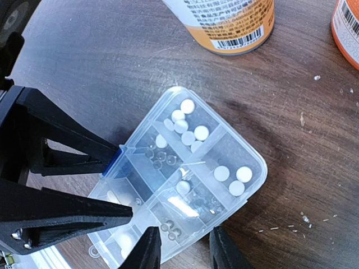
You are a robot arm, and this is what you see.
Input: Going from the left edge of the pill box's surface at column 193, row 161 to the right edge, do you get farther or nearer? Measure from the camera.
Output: Nearer
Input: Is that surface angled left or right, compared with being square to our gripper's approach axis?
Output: Left
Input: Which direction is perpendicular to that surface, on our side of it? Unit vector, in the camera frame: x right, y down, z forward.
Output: [-0.44, -0.10, -0.89]
